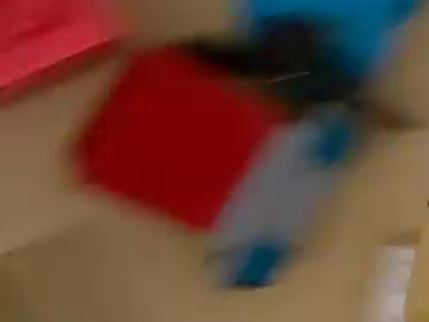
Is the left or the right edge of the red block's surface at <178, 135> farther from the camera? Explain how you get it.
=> Normal (right, down, forward): (-0.23, 0.06, -0.97)
Result: the left edge
